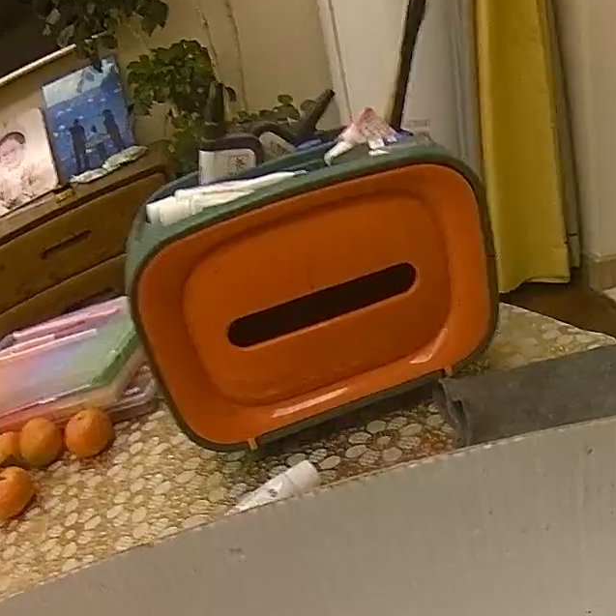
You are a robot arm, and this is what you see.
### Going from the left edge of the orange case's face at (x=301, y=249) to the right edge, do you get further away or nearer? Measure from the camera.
Further away.

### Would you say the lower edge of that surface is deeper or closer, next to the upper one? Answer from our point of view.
Deeper.

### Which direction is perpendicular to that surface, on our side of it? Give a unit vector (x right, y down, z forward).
x=0.21, y=0.34, z=-0.92

